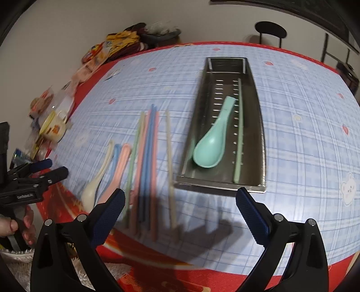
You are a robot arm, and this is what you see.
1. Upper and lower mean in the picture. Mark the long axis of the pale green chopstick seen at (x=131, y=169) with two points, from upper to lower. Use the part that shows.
(x=142, y=111) and (x=125, y=227)
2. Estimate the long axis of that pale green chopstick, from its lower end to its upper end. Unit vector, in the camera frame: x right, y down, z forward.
(0.01, -0.86, 0.51)
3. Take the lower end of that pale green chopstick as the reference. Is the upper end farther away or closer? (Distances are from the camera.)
farther away
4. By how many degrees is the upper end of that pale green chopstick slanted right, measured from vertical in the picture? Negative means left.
9
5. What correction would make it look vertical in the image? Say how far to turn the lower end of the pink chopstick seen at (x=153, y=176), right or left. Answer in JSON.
{"turn": "right", "degrees": 1}
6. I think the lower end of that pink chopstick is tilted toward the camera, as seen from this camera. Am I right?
yes
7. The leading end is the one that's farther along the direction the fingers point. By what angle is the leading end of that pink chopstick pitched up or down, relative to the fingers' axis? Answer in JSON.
{"direction": "up", "degrees": 45}
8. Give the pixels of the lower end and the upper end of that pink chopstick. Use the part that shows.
(x=154, y=241) and (x=157, y=111)
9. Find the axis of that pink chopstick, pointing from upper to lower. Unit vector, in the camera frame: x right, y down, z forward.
(0.05, 0.85, -0.53)
